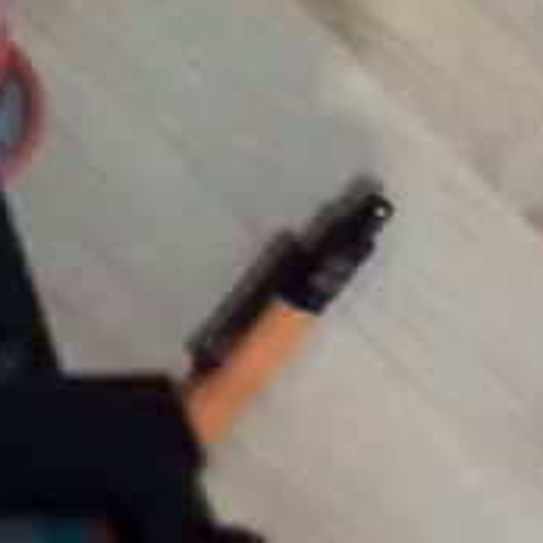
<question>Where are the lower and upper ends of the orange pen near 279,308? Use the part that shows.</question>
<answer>181,423 and 380,190</answer>
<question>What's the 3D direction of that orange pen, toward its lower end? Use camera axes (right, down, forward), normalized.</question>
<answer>[-0.57, 0.73, 0.37]</answer>
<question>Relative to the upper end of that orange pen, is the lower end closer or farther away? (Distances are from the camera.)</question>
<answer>Farther away.</answer>
